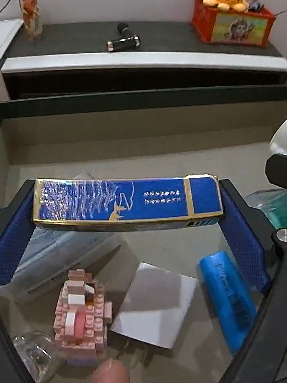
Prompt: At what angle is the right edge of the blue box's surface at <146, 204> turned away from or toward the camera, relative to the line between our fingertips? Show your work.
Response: Normal (right, down, forward): x=0.04, y=-0.38, z=-0.92
Line between the fingertips: x=1.00, y=-0.01, z=0.08
Result: Toward by 2 degrees.

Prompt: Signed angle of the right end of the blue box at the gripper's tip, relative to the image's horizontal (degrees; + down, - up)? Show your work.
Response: Ends: right <222, 199>; left <33, 204>
Result: -2

